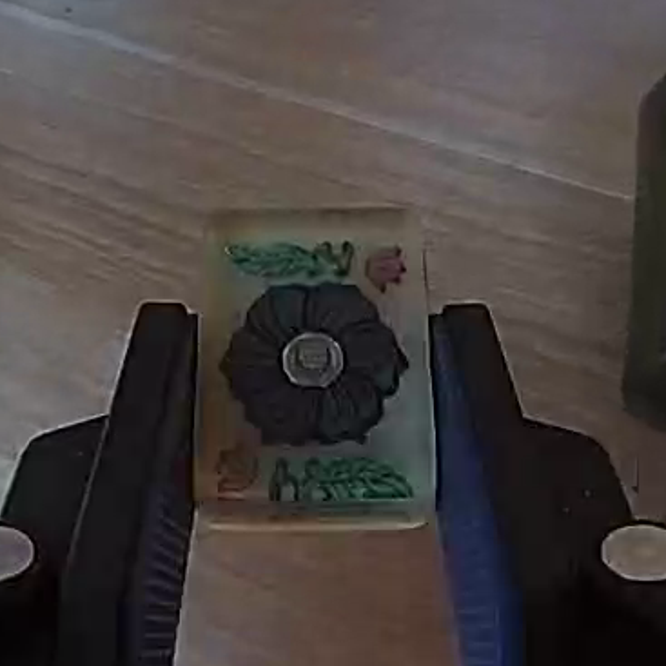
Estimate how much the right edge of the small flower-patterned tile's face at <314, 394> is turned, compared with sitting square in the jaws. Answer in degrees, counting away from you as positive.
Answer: -7
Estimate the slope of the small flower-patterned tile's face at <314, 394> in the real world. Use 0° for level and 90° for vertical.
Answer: 7°
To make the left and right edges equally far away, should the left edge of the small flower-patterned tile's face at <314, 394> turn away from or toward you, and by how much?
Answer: turn it toward me by 6°
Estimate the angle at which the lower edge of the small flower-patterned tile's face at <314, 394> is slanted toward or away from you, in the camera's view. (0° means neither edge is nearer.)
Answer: toward me by 14°
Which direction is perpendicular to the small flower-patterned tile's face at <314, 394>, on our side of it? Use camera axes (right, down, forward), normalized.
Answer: [-0.09, -0.30, -0.95]
